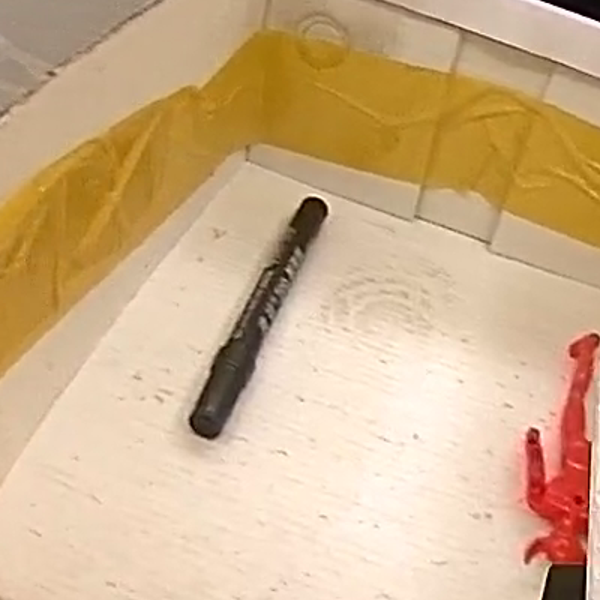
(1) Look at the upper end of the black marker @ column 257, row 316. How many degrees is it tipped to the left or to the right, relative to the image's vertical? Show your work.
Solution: Ends: upper column 319, row 198; lower column 200, row 436
Result: 27° to the right
